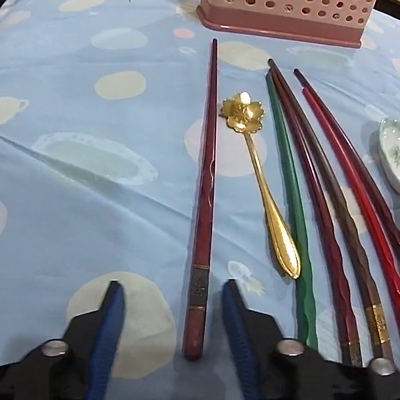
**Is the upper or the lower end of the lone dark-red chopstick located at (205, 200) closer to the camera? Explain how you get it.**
Ends: upper (213, 39); lower (190, 361)
Axis, lower to upper (right, down, forward): x=0.07, y=-0.83, z=0.55
Result: Lower.

